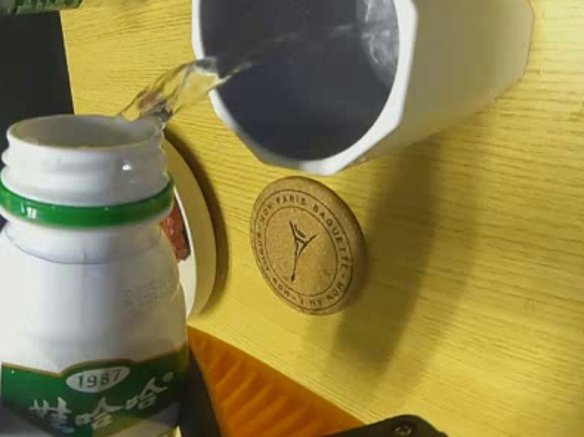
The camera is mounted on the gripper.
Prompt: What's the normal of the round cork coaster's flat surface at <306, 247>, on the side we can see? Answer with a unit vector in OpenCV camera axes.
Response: x=-0.73, y=0.28, z=-0.63

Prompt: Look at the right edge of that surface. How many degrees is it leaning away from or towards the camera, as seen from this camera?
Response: Towards by 49 degrees.

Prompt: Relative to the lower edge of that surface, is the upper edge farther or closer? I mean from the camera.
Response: Closer.

